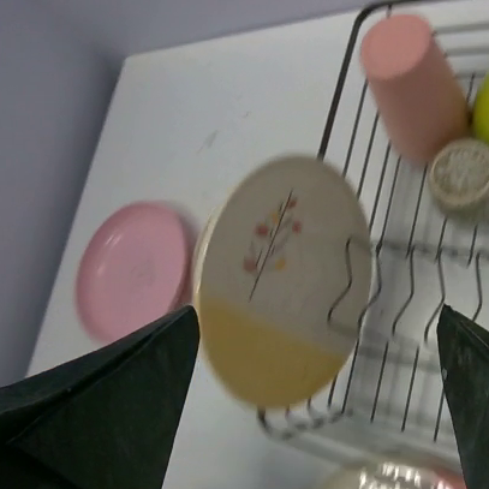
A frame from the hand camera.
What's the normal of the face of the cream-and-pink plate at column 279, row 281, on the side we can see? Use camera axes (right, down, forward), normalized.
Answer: (0.61, 0.06, -0.79)
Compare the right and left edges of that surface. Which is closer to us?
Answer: left
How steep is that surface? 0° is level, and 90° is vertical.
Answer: 76°
